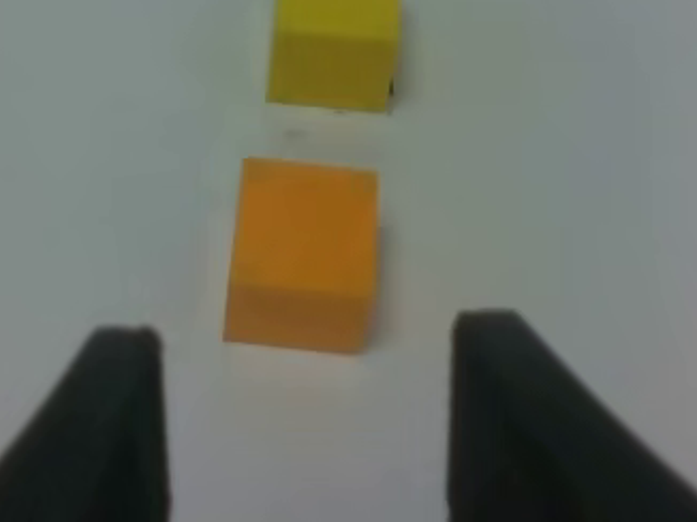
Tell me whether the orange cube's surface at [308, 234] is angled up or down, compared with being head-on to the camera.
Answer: Up.
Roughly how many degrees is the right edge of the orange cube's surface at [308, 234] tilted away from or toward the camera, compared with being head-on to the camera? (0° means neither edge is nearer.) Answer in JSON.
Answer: {"direction": "away", "degrees": 6}
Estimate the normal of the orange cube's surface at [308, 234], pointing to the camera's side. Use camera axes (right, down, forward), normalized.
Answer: [0.13, -0.37, -0.92]
